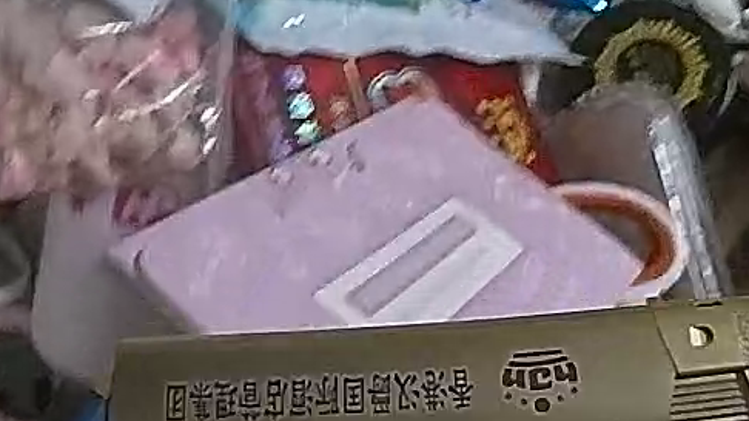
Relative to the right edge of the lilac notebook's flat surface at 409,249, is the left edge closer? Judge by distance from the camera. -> Yes.
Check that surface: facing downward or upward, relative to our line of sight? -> Up.
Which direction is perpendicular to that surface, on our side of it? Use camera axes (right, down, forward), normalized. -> (0.38, -0.55, -0.74)
